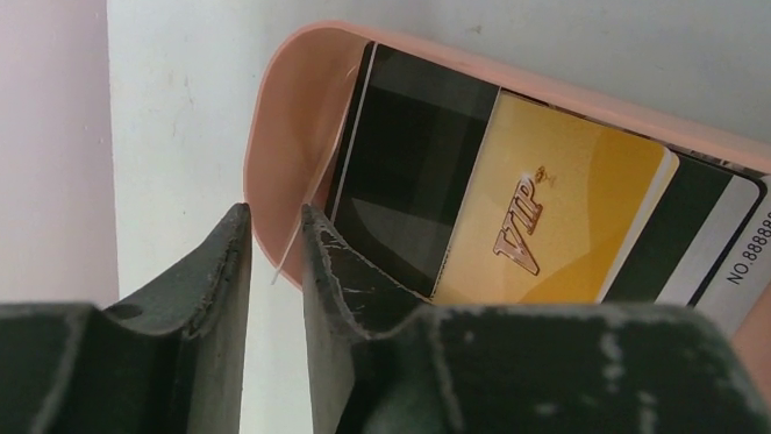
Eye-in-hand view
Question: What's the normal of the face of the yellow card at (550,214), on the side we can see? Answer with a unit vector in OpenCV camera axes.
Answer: [-0.53, 0.26, -0.81]

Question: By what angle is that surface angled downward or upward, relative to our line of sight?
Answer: Down by 16 degrees.

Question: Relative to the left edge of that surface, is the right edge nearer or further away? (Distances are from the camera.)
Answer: Nearer.

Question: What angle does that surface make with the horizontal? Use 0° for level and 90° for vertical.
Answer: 7 degrees.

